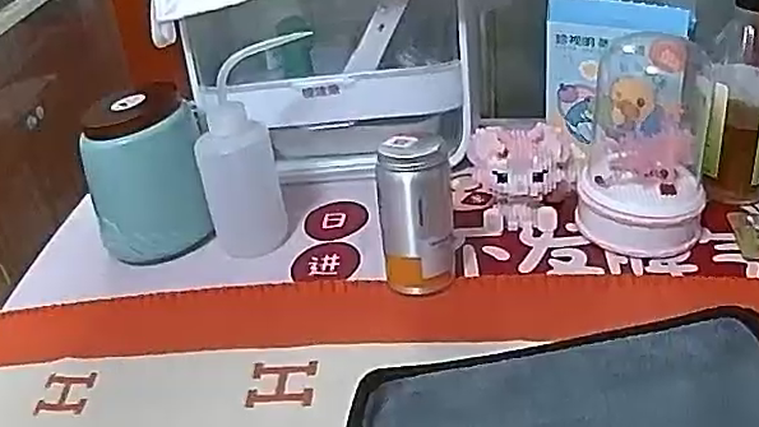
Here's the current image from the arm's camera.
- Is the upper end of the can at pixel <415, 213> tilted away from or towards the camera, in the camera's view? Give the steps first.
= Ends: upper <411, 132>; lower <419, 294>
Axis, lower to upper (right, down, forward): (-0.08, -0.92, -0.38)
Result: towards
